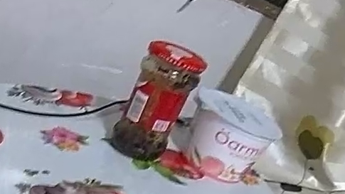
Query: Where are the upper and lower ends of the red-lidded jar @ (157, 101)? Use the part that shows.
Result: (182, 46) and (132, 157)
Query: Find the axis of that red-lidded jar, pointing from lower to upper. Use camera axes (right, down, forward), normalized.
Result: [0.38, -0.87, -0.32]
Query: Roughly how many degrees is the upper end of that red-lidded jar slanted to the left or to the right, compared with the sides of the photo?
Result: To the right by 24°
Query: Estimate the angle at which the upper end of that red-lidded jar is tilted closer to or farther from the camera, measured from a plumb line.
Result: Closer to the camera by 1°
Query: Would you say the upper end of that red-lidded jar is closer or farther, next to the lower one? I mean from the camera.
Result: Closer
